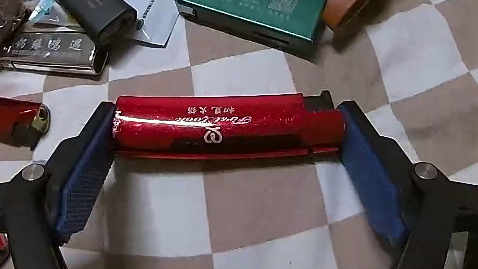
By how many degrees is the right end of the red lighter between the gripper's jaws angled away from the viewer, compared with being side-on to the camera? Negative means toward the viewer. -4
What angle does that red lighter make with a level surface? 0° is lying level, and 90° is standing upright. 6 degrees.
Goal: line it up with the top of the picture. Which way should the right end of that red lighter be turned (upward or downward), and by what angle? Turn it downward by 1 degree.
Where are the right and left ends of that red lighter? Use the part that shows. (x=344, y=122) and (x=113, y=126)
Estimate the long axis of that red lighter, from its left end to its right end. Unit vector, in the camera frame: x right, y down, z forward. (1.00, -0.02, -0.03)
